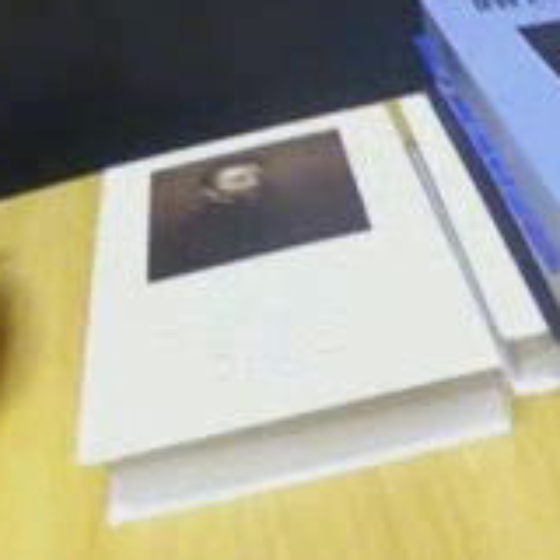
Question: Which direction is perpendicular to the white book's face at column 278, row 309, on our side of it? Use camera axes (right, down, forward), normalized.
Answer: [-0.25, -0.82, -0.52]

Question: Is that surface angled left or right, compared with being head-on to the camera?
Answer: left

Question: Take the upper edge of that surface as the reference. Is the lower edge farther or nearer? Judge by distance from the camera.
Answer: nearer

